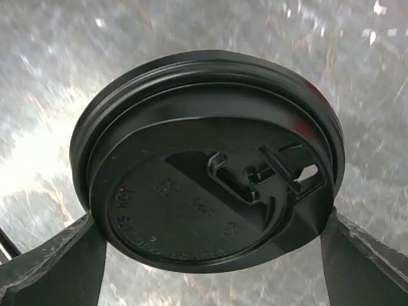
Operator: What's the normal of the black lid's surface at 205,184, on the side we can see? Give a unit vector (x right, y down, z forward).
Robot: (0.06, 0.62, -0.78)
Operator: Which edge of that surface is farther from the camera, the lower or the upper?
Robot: the lower edge
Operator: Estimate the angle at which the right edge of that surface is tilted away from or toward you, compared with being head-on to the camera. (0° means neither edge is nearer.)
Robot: 5 degrees away from me
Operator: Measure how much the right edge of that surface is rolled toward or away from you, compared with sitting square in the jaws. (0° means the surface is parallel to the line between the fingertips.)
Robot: 5 degrees away from me
